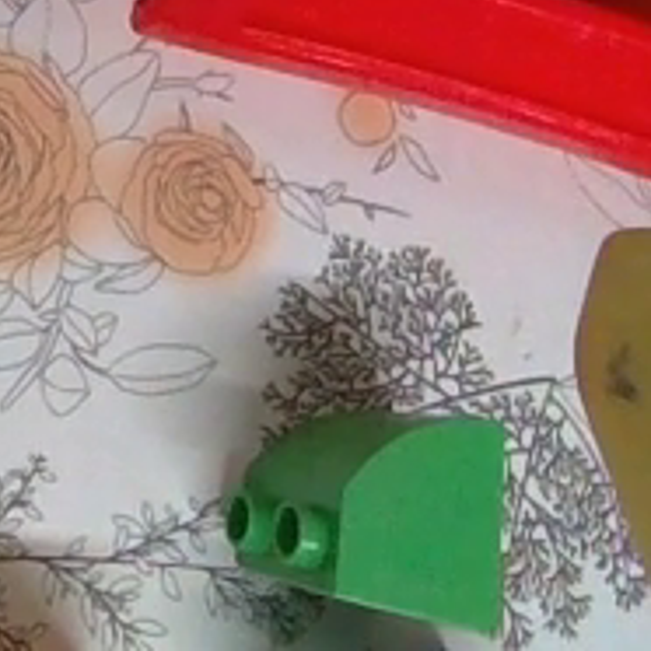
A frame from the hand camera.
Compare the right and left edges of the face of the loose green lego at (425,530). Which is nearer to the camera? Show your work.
Normal (right, down, forward): (0.52, -0.02, -0.85)
Result: The left edge.
